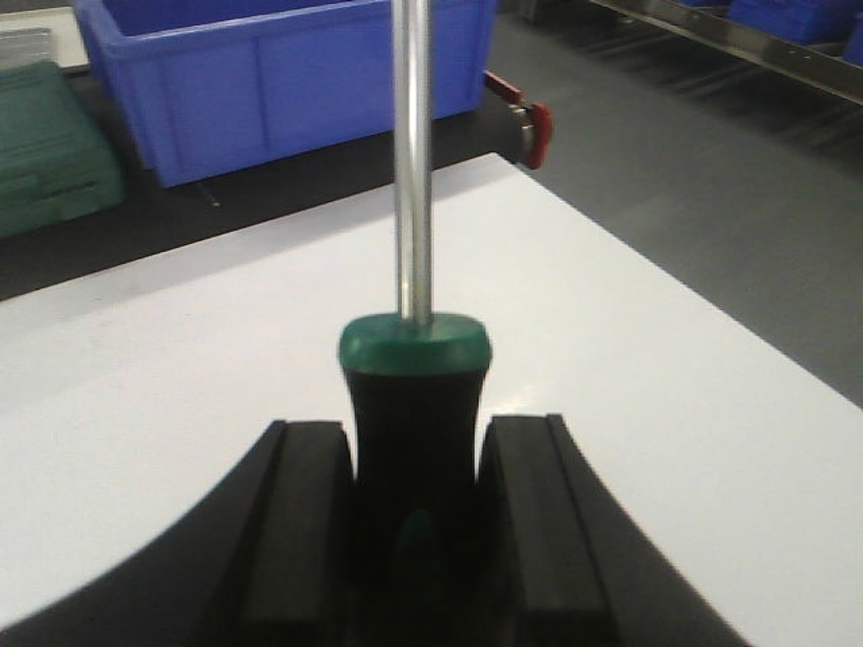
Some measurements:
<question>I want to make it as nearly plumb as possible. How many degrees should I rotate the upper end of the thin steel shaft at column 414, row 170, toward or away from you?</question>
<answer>turn it toward me by 33°</answer>
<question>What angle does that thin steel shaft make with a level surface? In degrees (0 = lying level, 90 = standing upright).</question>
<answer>57°</answer>
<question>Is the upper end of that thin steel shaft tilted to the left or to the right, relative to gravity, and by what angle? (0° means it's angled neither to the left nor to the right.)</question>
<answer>left by 3°</answer>
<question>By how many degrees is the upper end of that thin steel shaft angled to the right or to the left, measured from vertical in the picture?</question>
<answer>left by 1°</answer>
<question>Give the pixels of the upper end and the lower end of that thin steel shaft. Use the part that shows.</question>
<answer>column 411, row 0 and column 416, row 324</answer>
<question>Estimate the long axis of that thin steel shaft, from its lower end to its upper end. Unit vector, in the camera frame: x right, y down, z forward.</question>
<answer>x=-0.01, y=-0.98, z=-0.19</answer>
